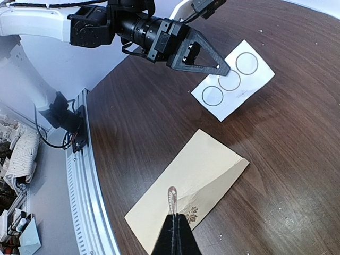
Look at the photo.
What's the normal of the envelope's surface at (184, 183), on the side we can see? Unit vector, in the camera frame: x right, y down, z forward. [-0.50, -0.46, -0.73]
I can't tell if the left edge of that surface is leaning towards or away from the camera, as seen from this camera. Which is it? Away.
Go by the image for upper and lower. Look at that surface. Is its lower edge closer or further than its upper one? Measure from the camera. Closer.
